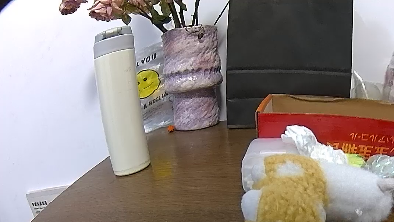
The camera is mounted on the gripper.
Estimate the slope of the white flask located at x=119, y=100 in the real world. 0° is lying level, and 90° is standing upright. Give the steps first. Ends: lower x=132, y=173; upper x=114, y=28
Axis, upper to lower (right, down, forward): x=0.10, y=0.98, z=0.16
Up: x=-0.13, y=-0.98, z=-0.14
Result: 89°
